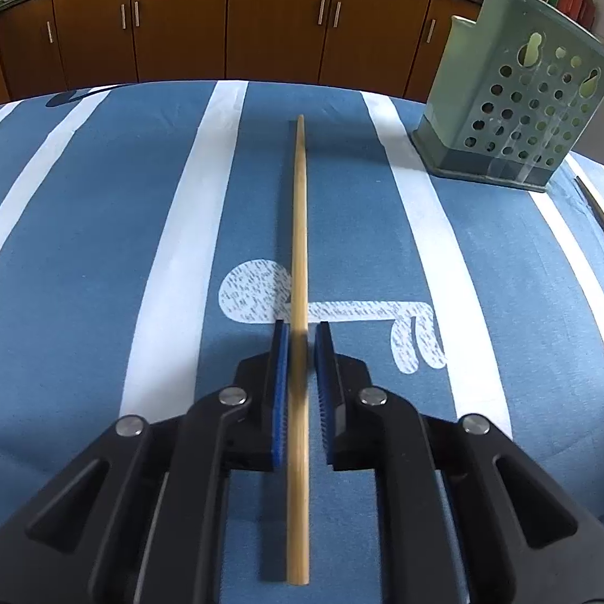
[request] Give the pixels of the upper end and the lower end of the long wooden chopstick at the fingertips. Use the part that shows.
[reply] 300,115 and 297,585
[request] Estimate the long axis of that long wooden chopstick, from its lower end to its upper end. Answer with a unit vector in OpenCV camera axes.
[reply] x=0.00, y=-0.85, z=0.52
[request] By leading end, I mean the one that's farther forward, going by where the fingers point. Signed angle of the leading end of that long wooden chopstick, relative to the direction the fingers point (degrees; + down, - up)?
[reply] -35
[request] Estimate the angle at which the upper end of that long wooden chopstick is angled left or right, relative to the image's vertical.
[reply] 0 deg
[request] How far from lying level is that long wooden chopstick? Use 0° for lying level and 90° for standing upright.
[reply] 1 deg
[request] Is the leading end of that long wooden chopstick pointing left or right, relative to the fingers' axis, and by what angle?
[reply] 0 deg
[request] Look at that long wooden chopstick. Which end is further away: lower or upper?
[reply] upper
